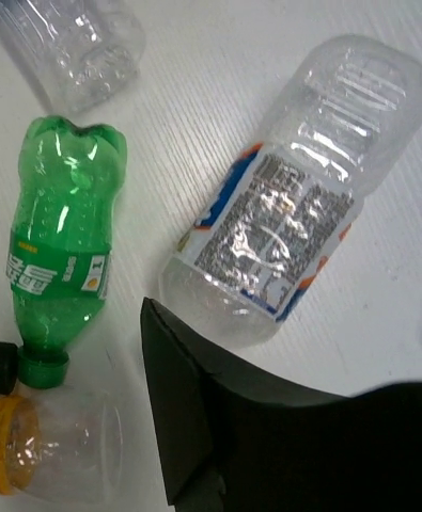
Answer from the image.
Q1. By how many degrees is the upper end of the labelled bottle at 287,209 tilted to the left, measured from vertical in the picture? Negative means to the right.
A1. -34

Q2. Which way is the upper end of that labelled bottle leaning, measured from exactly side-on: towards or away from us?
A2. away from us

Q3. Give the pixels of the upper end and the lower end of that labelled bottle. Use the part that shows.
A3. 395,47 and 203,335

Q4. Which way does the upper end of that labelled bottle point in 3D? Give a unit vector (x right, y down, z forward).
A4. (0.53, -0.84, 0.13)

